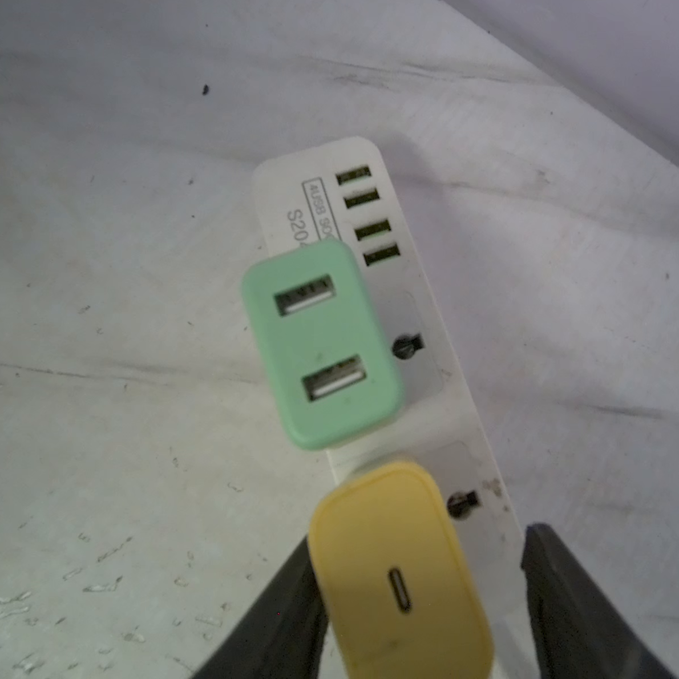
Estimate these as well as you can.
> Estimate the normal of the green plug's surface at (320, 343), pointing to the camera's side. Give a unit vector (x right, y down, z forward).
(-0.09, -0.23, -0.97)
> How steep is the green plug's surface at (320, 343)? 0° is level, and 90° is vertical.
2 degrees
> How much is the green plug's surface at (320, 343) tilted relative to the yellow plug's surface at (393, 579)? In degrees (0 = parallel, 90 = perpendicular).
2 degrees
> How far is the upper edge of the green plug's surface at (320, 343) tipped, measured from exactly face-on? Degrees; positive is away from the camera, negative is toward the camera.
13
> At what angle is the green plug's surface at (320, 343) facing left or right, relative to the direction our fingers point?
10 degrees right
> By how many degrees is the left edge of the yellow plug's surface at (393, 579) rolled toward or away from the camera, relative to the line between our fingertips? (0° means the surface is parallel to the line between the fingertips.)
6 degrees toward
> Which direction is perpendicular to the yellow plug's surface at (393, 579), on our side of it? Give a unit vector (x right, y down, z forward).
(-0.12, -0.24, -0.96)
